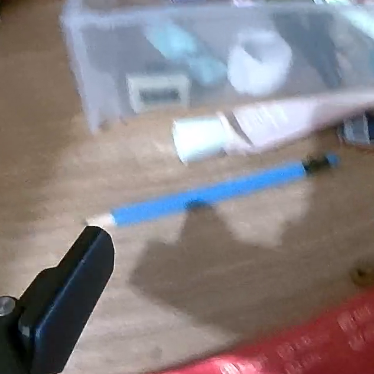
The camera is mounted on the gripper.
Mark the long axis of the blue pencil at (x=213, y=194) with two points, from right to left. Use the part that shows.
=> (x=338, y=158) and (x=88, y=224)
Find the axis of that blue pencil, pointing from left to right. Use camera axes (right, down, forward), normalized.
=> [0.96, -0.24, 0.14]
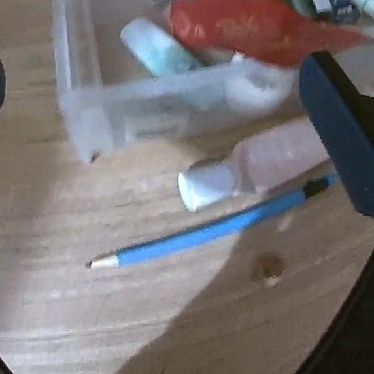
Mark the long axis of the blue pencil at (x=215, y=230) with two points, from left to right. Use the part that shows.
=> (x=86, y=264) and (x=338, y=176)
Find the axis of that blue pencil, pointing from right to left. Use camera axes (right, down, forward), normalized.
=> [-0.94, 0.30, -0.18]
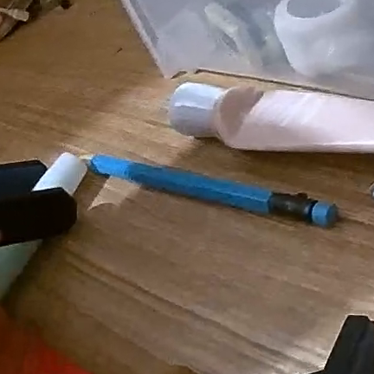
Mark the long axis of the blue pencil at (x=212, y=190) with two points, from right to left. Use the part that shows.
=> (x=338, y=218) and (x=88, y=162)
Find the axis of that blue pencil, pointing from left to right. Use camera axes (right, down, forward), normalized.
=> [0.69, 0.15, -0.71]
